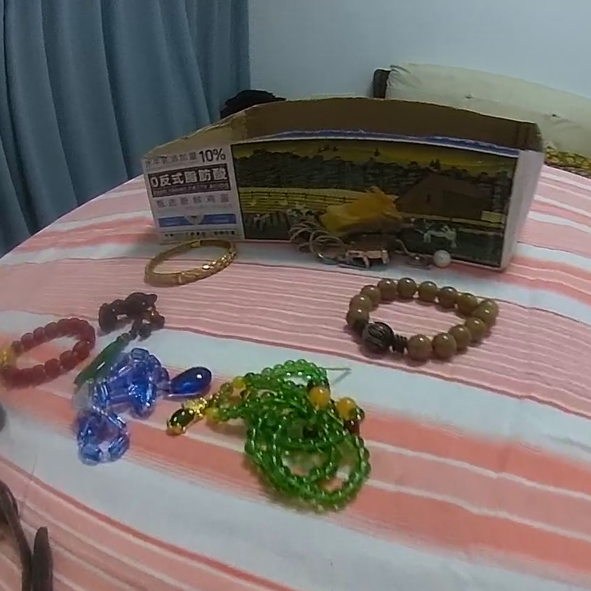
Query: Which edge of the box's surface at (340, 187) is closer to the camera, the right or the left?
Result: right
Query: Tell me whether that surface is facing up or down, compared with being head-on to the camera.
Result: down
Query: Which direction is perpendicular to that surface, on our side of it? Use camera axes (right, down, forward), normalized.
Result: x=-0.38, y=0.50, z=-0.78
